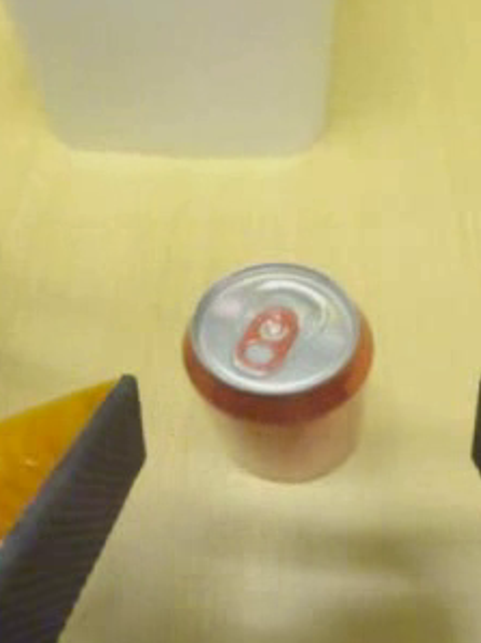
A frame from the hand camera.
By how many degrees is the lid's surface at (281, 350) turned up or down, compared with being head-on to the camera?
Up by 20°
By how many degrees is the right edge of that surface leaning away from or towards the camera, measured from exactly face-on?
Towards the camera by 4°
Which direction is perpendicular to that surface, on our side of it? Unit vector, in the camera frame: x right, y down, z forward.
(-0.11, -0.38, -0.92)
